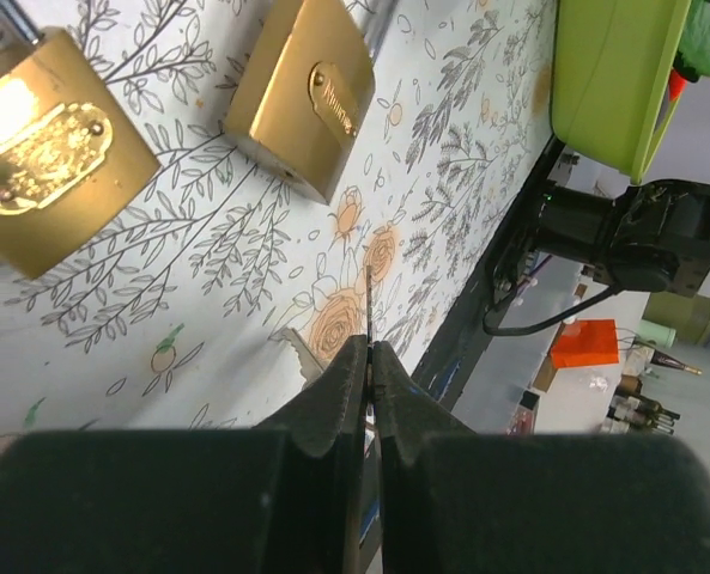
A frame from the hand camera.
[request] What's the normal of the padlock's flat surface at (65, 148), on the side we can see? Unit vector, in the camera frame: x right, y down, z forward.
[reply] [0.79, 0.33, -0.51]
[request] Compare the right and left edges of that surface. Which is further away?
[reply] the right edge
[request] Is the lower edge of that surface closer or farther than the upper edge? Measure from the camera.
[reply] farther
